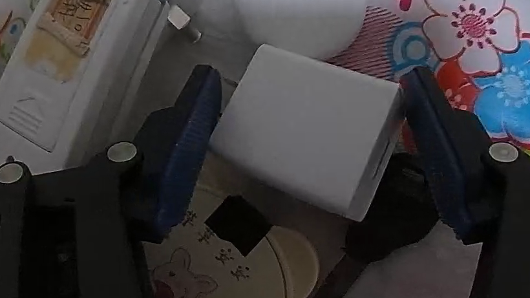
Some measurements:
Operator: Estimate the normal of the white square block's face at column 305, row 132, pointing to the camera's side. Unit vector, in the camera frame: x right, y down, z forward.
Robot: [-0.32, -0.16, -0.93]
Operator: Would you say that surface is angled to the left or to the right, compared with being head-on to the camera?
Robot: Left
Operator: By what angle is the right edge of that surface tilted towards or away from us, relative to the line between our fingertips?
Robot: Towards by 13°
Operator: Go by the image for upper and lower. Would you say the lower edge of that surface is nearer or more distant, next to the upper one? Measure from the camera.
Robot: Nearer
